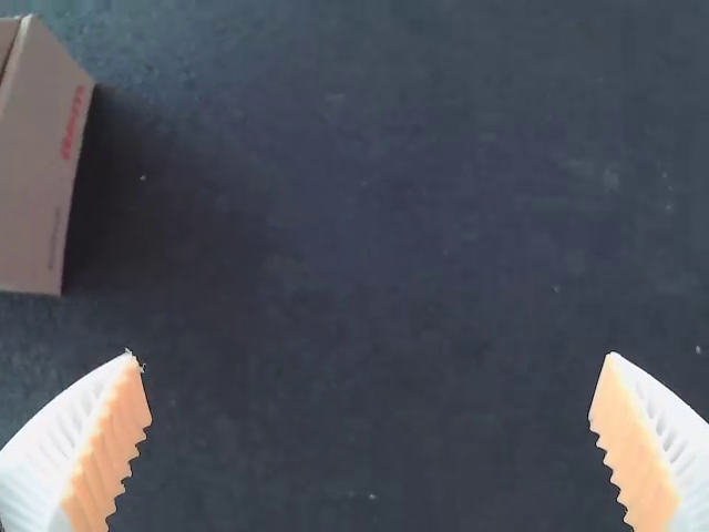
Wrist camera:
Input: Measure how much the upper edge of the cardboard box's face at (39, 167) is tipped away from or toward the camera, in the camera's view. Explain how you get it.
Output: Normal (right, down, forward): (1.00, 0.05, -0.03)
Result: 0°
